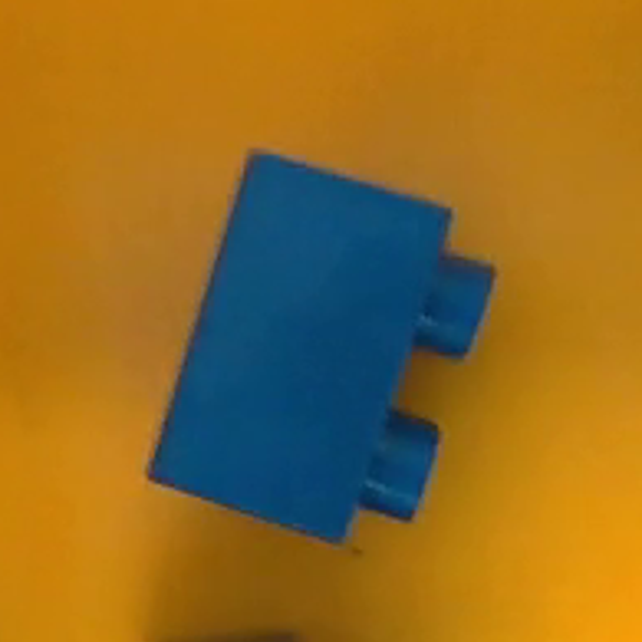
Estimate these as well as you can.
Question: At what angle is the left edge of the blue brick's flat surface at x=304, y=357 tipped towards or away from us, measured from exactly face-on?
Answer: 5° away from us

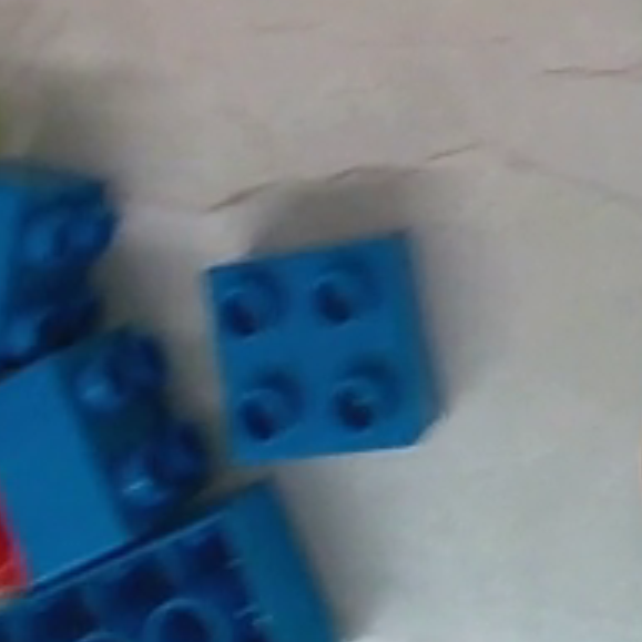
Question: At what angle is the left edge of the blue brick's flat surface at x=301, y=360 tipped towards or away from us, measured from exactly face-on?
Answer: 17° away from us

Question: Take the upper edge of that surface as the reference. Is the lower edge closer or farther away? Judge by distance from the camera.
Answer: farther away

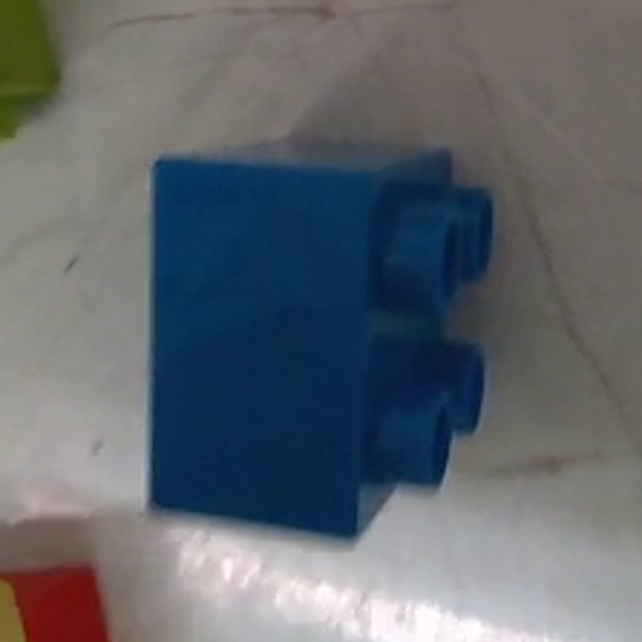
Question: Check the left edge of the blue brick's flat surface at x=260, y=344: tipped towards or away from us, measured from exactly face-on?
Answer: away from us

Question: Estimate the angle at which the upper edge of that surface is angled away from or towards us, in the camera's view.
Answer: 15° towards us

